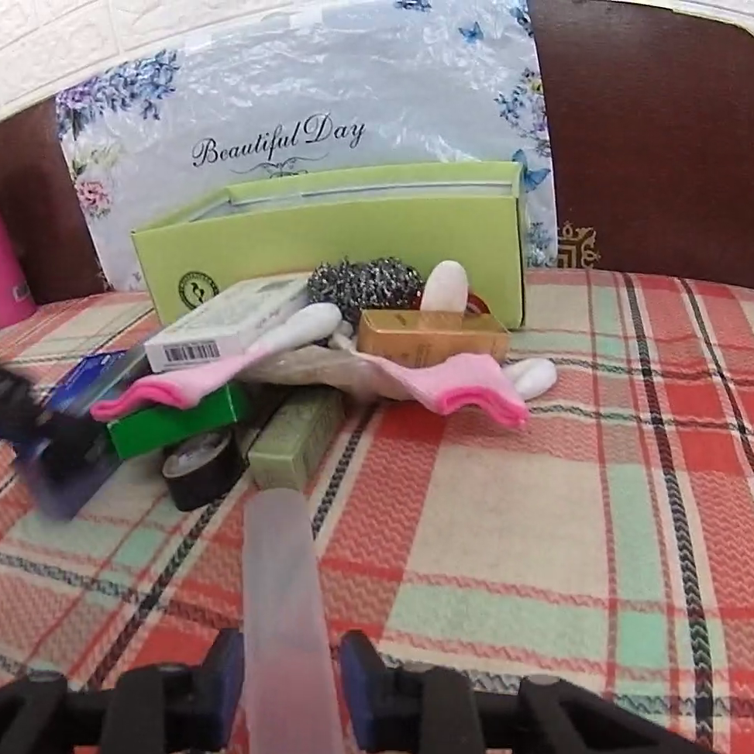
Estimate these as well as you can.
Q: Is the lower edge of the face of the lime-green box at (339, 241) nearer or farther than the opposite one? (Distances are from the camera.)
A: farther
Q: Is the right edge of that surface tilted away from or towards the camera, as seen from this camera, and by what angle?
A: 18 degrees towards the camera
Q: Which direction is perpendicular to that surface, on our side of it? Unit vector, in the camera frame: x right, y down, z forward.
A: [-0.25, 0.51, -0.82]
